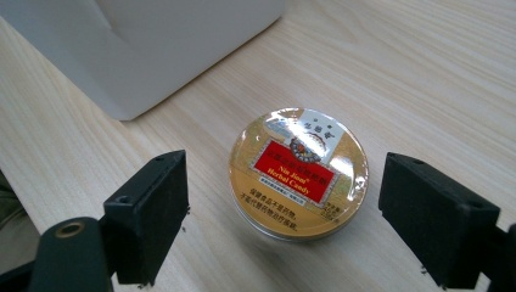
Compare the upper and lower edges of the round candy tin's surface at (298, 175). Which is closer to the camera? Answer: The lower edge.
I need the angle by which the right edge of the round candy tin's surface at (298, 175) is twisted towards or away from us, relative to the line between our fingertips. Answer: 3° towards us.
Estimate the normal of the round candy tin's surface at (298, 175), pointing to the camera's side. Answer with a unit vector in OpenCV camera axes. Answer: (-0.04, -0.46, -0.88)
